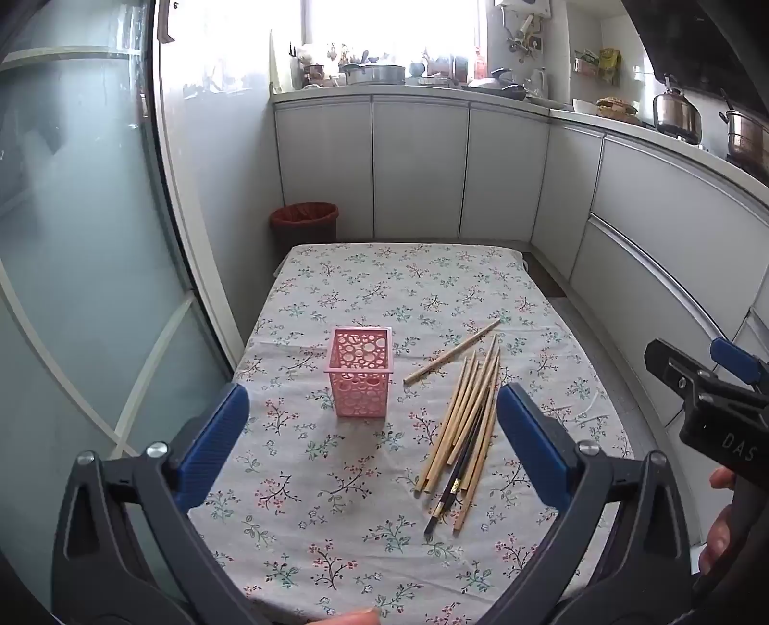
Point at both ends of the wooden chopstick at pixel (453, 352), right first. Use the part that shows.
(501, 319) and (404, 382)

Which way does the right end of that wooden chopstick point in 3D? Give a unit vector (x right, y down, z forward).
(0.80, -0.36, 0.47)

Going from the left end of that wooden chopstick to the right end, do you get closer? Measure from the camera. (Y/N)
N

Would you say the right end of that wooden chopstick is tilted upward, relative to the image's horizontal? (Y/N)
Y

